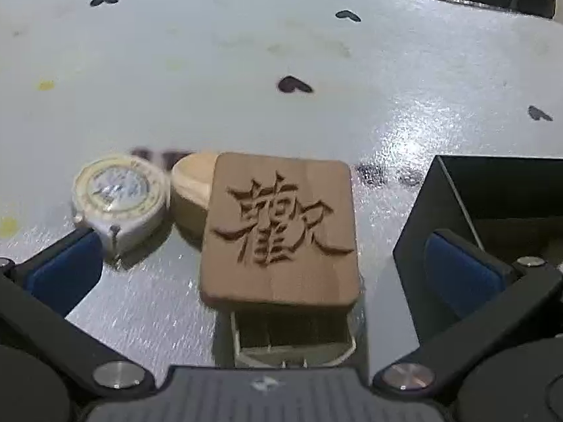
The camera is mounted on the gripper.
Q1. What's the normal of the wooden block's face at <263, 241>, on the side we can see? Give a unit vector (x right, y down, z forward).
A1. x=0.12, y=-0.60, z=-0.79

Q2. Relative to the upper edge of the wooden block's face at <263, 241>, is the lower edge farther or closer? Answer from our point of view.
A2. closer

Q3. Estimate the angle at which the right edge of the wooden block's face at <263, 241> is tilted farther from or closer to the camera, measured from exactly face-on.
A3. 6 deg farther from the camera

